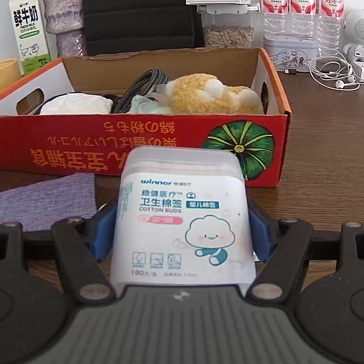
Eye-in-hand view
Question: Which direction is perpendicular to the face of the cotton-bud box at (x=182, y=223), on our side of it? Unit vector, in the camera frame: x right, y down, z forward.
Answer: x=0.10, y=-0.51, z=-0.85

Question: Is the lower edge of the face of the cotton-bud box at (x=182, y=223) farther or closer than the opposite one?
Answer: Closer

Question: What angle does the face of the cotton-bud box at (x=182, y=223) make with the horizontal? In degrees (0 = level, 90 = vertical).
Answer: 23°

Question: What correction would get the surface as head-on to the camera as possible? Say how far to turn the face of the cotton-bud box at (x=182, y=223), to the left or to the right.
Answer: Turn it 6° left

